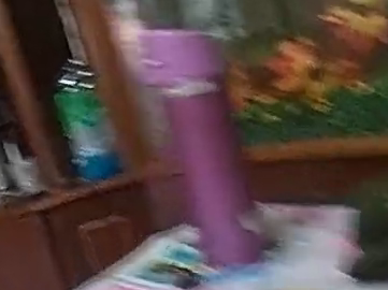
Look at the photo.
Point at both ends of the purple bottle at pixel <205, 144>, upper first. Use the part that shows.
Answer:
<172, 24> and <235, 267>
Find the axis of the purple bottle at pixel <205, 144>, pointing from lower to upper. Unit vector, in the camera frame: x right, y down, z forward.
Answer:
(-0.23, -0.97, -0.09)
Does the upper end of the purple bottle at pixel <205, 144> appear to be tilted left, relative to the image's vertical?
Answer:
Yes.
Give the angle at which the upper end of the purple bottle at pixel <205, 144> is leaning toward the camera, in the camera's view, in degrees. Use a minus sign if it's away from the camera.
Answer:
6
